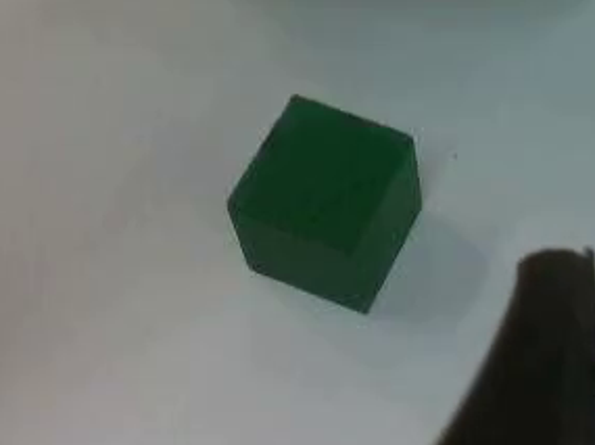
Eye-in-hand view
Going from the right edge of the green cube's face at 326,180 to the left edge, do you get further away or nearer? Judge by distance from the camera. Further away
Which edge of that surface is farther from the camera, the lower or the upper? Upper
